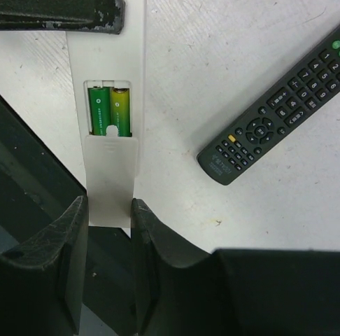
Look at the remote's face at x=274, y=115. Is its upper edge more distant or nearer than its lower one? Nearer.
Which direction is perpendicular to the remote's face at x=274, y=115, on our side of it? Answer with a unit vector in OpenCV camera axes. [0.04, 0.30, -0.95]
